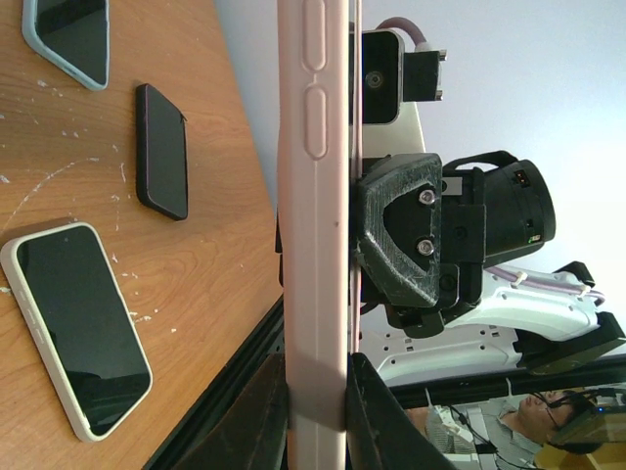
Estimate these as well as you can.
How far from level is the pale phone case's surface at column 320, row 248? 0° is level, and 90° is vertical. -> 76 degrees
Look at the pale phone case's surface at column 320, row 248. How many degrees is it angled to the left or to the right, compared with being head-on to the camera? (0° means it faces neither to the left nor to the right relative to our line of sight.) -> Right by 4 degrees
